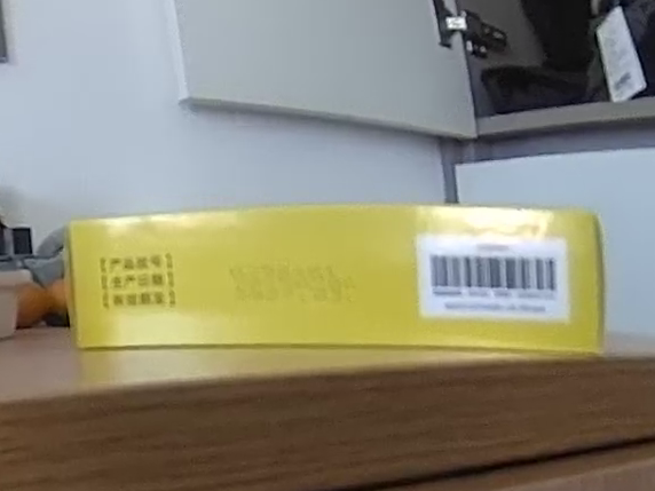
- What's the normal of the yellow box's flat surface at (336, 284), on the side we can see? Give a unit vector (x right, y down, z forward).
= [-0.08, -0.07, -0.99]
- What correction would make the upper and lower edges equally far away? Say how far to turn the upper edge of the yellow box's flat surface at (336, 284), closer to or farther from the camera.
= turn it closer to the camera by 2 degrees
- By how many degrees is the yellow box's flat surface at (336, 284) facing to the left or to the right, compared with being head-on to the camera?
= left by 4 degrees
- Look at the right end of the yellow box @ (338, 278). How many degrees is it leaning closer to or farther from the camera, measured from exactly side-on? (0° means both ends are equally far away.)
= closer by 5 degrees
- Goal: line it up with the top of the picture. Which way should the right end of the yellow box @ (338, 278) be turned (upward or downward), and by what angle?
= 0 degrees
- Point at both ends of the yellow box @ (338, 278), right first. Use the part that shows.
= (603, 288) and (69, 287)
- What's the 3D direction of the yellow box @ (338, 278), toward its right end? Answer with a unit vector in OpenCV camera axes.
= [1.00, -0.04, -0.08]
